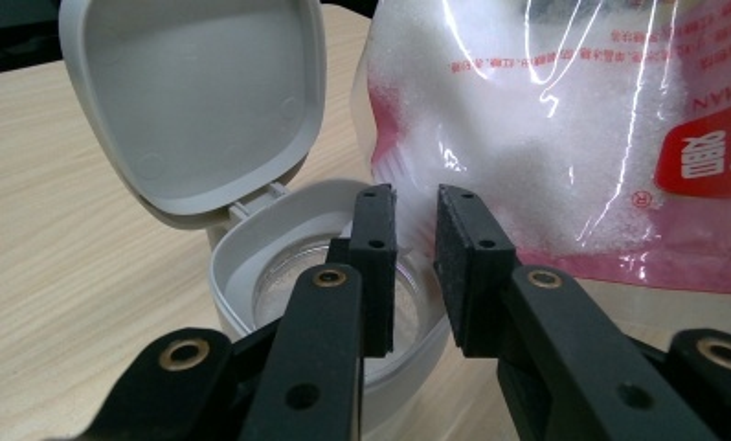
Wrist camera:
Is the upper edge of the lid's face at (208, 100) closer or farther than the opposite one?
closer
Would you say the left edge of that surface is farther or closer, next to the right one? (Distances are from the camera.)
closer
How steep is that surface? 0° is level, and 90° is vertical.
85 deg
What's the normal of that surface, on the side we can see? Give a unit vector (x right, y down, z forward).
x=0.76, y=0.44, z=-0.48
